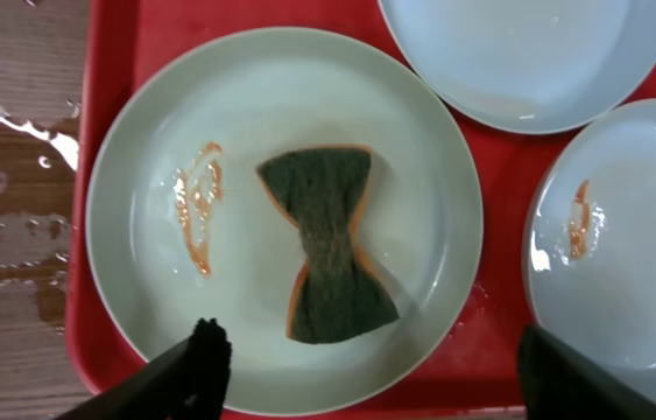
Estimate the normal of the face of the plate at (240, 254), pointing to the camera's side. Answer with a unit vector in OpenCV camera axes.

(0.08, 0.01, -1.00)

